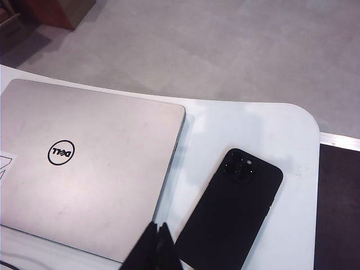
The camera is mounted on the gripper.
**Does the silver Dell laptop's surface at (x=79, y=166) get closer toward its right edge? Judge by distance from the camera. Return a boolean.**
True

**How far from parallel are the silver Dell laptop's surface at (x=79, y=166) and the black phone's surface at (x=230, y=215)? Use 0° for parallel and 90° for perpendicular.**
1 degree

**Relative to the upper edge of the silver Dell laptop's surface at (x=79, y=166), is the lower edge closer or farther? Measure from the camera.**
Closer

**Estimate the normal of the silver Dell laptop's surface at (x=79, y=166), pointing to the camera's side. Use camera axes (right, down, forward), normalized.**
(-0.12, -0.46, -0.88)

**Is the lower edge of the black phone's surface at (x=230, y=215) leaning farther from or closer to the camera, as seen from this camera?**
Closer

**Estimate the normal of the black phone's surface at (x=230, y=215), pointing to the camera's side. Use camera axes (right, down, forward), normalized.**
(-0.14, -0.47, -0.87)

